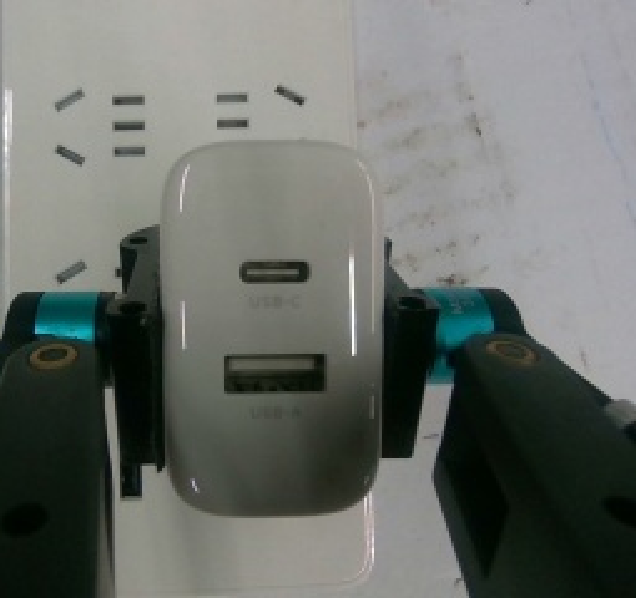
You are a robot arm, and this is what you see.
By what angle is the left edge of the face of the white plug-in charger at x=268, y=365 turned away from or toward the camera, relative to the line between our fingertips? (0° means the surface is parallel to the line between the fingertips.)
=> Away from the camera by 2 deg.
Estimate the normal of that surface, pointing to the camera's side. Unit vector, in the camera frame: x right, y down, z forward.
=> x=0.17, y=0.04, z=-0.98
